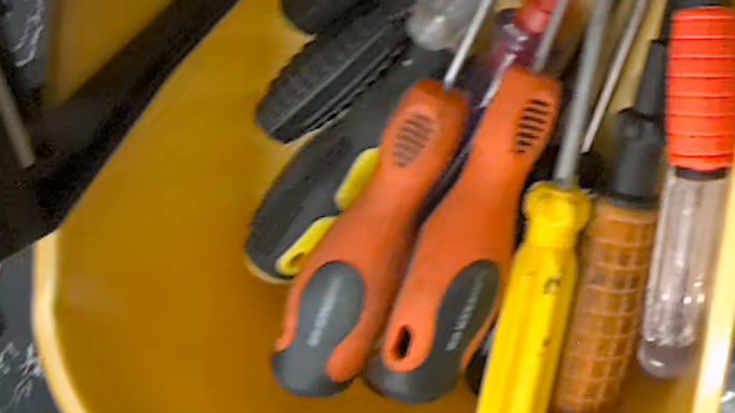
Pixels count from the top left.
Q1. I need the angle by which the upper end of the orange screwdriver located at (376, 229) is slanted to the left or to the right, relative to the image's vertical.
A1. right by 25 deg

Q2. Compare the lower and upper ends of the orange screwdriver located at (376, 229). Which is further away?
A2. lower

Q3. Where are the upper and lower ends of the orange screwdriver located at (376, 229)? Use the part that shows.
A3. (443, 84) and (300, 394)

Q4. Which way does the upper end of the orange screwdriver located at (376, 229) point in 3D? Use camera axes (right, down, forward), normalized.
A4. [0.37, -0.89, -0.25]

